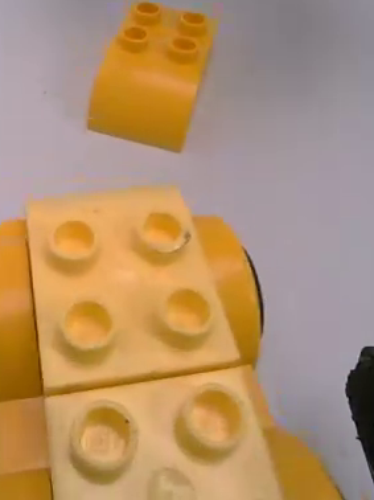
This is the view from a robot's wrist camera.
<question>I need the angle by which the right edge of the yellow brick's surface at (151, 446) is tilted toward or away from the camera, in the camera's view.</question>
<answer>Away by 8°.</answer>
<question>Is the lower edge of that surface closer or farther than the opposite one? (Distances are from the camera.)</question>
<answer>Closer.</answer>
